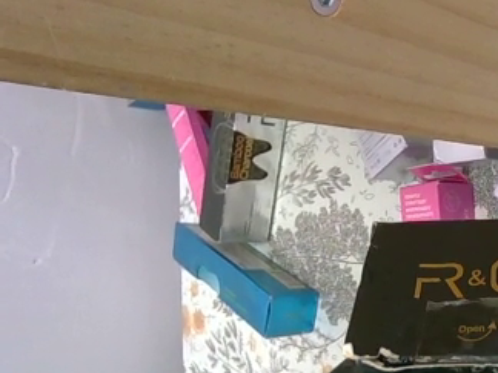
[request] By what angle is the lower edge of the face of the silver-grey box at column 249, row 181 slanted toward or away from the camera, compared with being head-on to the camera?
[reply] 19 degrees away from the camera
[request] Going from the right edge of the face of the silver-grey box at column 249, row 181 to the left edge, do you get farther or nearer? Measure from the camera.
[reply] nearer
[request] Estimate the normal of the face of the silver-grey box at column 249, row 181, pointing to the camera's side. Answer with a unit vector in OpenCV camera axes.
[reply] [0.41, 0.30, -0.86]
